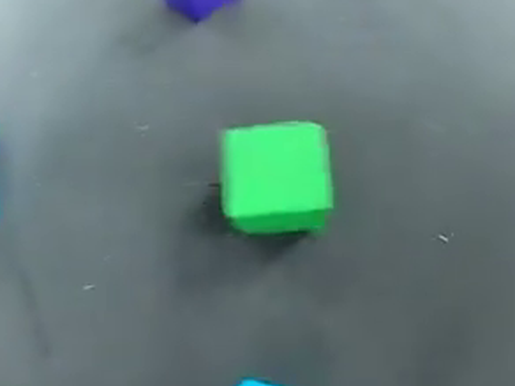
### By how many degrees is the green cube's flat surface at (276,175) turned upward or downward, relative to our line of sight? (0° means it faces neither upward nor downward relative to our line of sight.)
Up by 20 degrees.

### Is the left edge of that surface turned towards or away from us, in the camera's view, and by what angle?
Away by 3 degrees.

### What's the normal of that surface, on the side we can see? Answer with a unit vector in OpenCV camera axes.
[-0.11, -0.29, -0.95]

